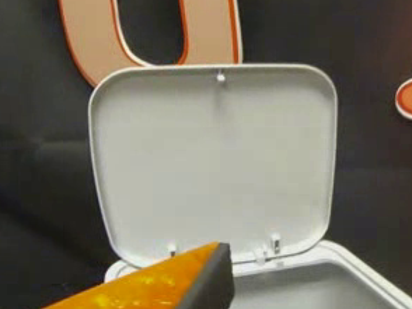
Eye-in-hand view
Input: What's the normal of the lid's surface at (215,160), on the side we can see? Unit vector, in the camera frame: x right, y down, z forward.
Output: (0.18, 0.40, -0.90)
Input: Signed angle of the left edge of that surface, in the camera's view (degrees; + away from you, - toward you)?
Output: -13
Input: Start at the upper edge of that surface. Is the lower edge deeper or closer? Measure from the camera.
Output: deeper
